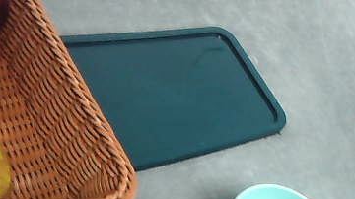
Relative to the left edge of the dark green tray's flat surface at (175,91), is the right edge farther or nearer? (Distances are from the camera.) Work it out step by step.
Normal (right, down, forward): x=0.37, y=-0.66, z=-0.65
Result: Farther.
